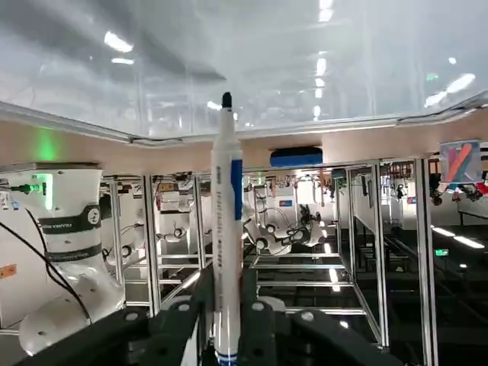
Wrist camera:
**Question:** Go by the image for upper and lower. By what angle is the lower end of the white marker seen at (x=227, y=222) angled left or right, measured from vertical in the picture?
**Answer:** 0 degrees

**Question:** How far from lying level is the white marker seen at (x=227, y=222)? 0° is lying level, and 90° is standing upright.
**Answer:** 83 degrees

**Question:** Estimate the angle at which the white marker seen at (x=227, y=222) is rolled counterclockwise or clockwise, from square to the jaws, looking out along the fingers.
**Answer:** 1 degree clockwise

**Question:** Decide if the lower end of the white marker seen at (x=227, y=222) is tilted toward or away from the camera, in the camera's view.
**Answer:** away

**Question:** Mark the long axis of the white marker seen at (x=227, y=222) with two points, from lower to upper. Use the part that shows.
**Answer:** (x=227, y=365) and (x=227, y=92)

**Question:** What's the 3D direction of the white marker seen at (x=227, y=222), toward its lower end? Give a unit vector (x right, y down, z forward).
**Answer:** (-0.01, 1.00, 0.09)

